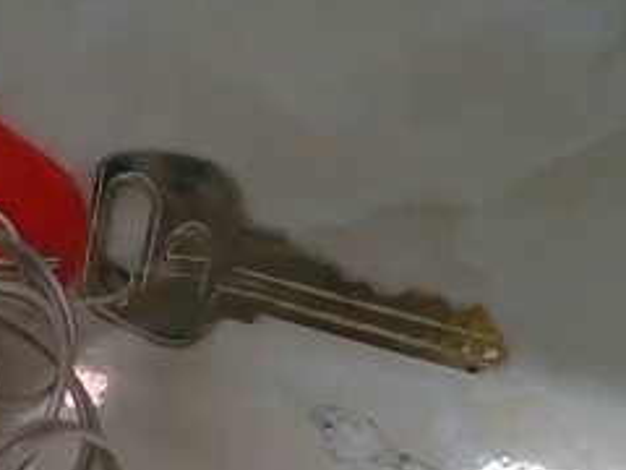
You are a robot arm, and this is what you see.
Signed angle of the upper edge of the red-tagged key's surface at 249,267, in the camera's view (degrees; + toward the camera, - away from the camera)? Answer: 17
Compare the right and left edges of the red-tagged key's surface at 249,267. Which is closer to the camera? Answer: The right edge.
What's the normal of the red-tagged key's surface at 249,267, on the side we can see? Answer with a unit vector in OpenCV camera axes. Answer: x=-0.30, y=0.25, z=-0.92
